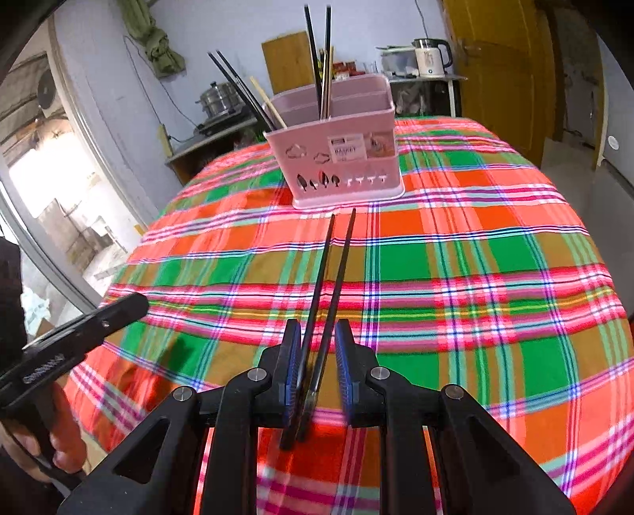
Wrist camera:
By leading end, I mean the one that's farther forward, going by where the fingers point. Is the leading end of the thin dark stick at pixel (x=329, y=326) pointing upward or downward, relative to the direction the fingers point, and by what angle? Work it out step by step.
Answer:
Ends: upper (x=354, y=208); lower (x=299, y=441)
Axis, lower to upper (right, down, forward): x=0.23, y=-0.75, z=0.63
Fingers: x=-0.01, y=-0.22, z=0.97
Result: up by 37°
